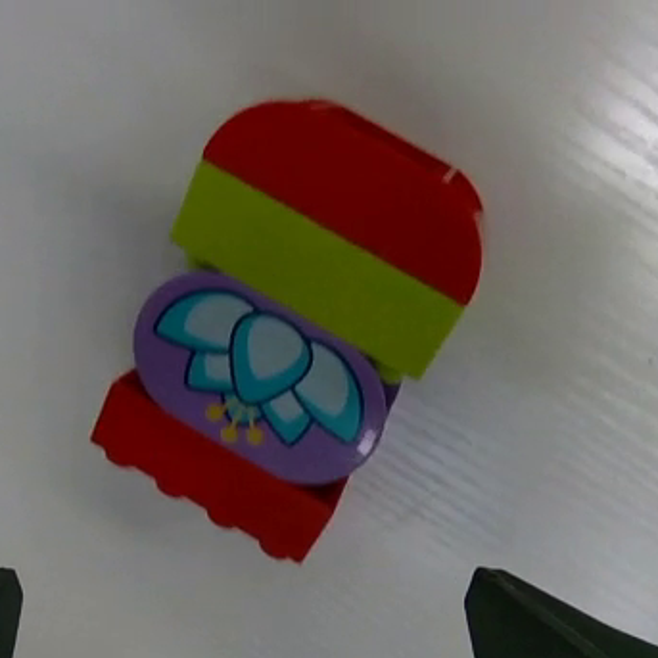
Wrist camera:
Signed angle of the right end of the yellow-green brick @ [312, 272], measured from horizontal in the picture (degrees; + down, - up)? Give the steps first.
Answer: Ends: right [437, 350]; left [185, 194]
Result: 32
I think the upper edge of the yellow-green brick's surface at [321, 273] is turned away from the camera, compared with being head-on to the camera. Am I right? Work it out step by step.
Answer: Normal (right, down, forward): x=-0.18, y=0.23, z=-0.96
Result: no
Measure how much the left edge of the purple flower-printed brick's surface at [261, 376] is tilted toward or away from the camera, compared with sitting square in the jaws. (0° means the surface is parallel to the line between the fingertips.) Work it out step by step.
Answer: Normal (right, down, forward): x=-0.18, y=0.26, z=-0.95
Line between the fingertips: x=0.99, y=0.00, z=0.10
Result: away by 16 deg
